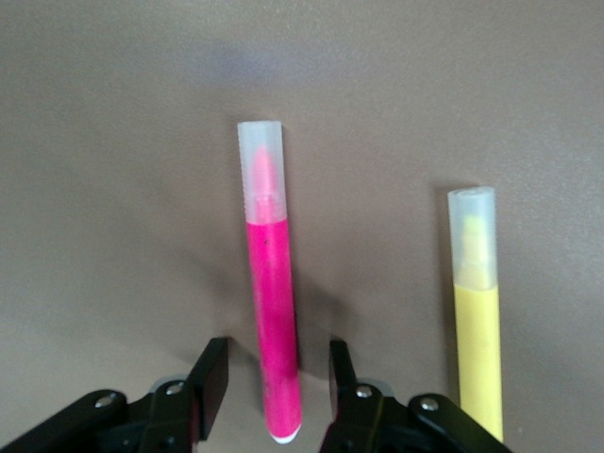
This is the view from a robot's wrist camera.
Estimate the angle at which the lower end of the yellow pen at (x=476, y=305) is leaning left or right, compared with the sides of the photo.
2 deg right
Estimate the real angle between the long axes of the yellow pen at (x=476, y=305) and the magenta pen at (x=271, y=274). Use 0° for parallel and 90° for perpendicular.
6 deg
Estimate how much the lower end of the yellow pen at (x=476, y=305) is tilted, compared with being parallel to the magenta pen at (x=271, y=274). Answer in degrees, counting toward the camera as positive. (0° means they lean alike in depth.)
-4
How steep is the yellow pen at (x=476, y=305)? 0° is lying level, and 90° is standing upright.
0 deg
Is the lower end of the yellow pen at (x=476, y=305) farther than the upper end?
yes
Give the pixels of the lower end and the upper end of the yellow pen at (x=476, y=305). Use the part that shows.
(x=482, y=437) and (x=471, y=187)
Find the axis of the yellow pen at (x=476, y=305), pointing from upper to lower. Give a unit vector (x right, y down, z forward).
[0.16, 0.96, 0.23]
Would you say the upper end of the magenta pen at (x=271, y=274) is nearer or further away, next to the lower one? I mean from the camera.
nearer
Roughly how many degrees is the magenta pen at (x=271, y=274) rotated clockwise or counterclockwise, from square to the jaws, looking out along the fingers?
2 deg counterclockwise
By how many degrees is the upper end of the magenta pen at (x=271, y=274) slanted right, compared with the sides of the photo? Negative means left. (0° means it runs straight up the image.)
-4
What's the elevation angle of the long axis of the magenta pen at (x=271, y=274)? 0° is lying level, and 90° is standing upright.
3 deg
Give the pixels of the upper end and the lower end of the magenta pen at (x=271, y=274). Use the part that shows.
(x=260, y=121) and (x=284, y=443)
